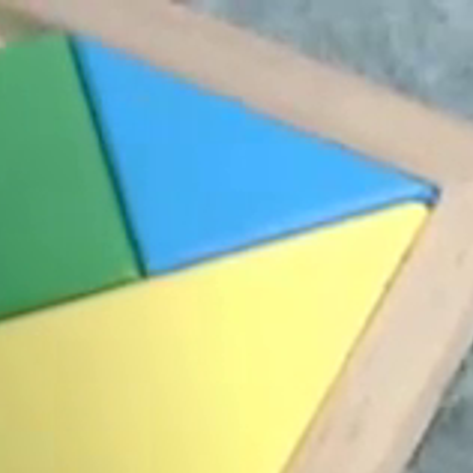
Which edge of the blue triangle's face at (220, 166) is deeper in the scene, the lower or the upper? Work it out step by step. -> Normal (right, down, forward): (-0.18, -0.57, -0.81)
Result: upper
